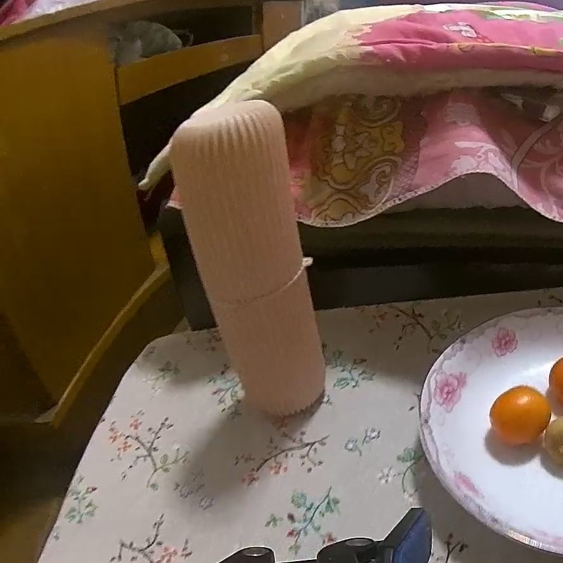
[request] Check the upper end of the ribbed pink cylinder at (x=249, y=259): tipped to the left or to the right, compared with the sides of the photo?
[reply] to the left
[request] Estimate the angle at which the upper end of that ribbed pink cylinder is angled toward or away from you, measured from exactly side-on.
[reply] toward me by 29 deg
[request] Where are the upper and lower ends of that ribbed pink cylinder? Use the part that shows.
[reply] (x=220, y=105) and (x=295, y=412)
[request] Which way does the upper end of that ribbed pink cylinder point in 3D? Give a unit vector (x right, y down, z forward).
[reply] x=-0.22, y=-0.84, z=-0.49
